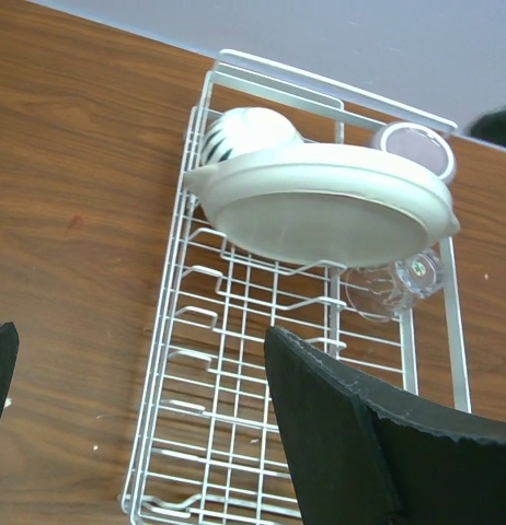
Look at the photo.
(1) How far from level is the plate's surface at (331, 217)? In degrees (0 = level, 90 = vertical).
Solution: 83°
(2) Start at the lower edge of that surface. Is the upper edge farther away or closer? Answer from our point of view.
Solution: closer
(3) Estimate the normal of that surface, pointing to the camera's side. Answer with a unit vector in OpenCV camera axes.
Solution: [-0.13, 0.94, -0.32]
